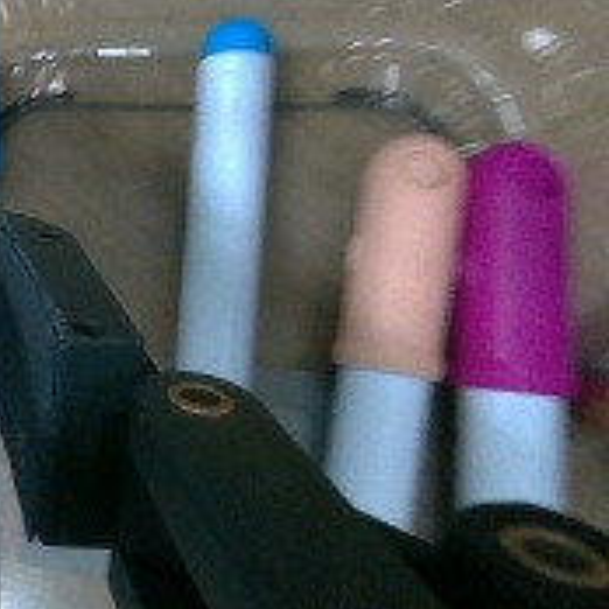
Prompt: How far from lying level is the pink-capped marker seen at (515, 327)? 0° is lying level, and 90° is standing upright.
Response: 0°

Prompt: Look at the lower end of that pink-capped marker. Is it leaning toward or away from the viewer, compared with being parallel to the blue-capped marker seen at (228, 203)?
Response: Away

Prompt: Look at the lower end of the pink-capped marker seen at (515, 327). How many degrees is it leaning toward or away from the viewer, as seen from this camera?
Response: Toward by 4°

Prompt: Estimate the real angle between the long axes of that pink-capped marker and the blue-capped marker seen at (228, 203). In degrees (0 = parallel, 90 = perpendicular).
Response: 9°

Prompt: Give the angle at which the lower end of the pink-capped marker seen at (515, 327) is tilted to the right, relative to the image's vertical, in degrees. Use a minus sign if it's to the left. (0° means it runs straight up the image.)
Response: -1

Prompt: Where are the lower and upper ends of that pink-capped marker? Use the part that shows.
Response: (512, 515) and (519, 144)

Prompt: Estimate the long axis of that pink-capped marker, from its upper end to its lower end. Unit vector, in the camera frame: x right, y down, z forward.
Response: (-0.06, 1.00, -0.07)

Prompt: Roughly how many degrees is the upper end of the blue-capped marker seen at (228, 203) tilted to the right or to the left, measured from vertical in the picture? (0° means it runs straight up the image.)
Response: Right by 5°

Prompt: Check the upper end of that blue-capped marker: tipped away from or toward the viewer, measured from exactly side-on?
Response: Away

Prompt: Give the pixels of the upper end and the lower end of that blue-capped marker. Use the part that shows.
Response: (243, 18) and (212, 382)

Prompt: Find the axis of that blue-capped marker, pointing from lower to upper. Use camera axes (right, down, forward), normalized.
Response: (0.07, -0.97, 0.22)

